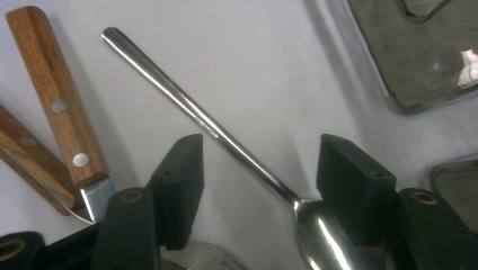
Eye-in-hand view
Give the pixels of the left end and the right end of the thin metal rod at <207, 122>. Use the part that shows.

<104, 30> and <297, 203>

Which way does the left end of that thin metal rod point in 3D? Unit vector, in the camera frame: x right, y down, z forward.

x=-0.74, y=-0.66, z=0.10

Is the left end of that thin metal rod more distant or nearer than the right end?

More distant

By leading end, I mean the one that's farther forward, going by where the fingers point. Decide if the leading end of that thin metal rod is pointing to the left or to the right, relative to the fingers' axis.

Left

